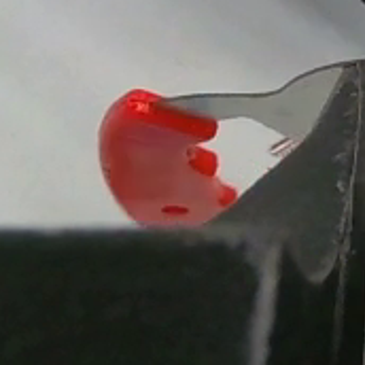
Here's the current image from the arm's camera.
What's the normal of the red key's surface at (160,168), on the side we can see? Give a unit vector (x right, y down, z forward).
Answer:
x=-0.07, y=0.87, z=-0.49
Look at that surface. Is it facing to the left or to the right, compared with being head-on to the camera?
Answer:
left
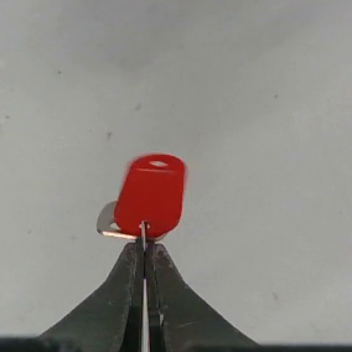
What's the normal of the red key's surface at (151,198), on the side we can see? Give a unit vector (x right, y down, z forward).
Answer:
x=0.20, y=-0.57, z=-0.79
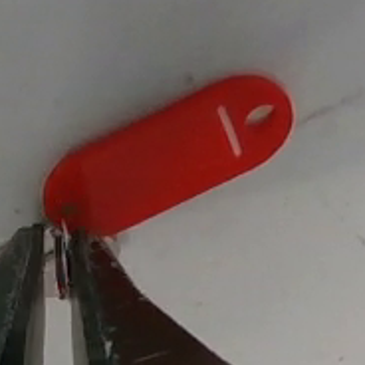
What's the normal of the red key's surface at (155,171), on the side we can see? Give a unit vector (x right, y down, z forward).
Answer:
x=0.23, y=0.56, z=-0.79
